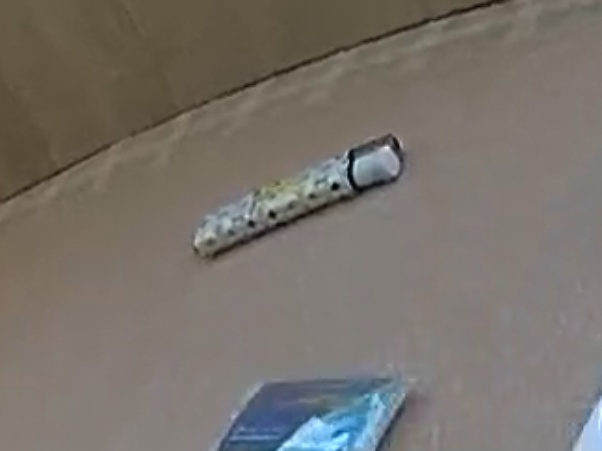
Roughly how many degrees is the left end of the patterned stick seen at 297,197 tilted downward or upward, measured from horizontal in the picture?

24° down

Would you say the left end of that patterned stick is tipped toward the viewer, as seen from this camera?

no

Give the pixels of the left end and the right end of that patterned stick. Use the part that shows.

192,246 and 404,151

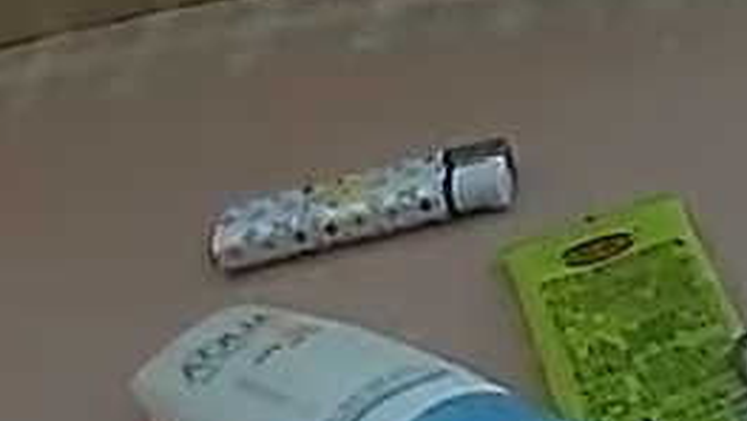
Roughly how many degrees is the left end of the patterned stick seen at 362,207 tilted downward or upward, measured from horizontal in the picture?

13° down

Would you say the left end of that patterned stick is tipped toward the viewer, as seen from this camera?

no

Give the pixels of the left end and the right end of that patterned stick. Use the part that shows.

206,245 and 519,172

